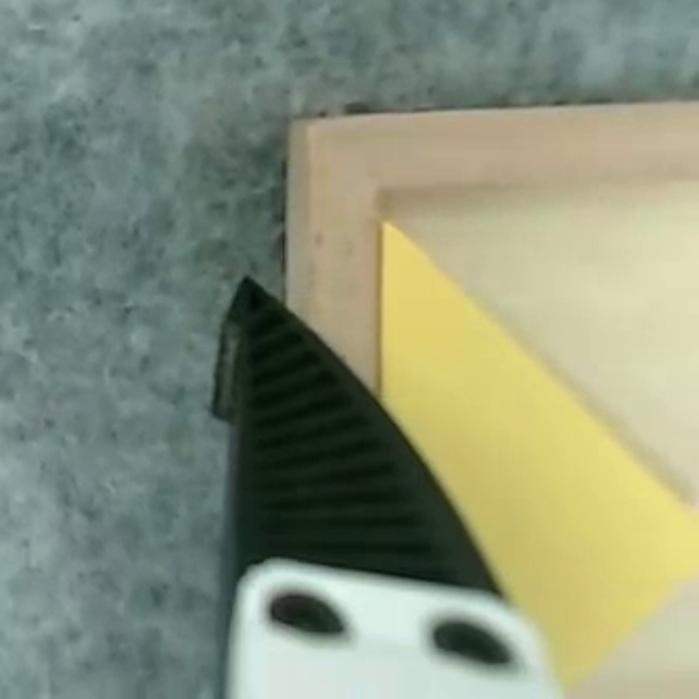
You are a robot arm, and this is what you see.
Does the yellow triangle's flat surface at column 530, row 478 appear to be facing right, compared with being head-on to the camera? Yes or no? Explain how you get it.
Normal (right, down, forward): x=0.28, y=0.33, z=-0.90
Result: yes
